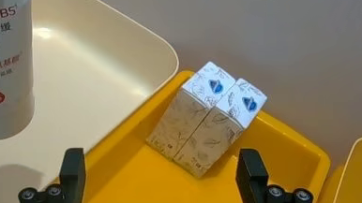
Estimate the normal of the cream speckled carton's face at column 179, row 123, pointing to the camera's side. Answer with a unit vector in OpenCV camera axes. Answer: (-0.47, 0.51, -0.72)
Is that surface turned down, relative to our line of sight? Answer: yes
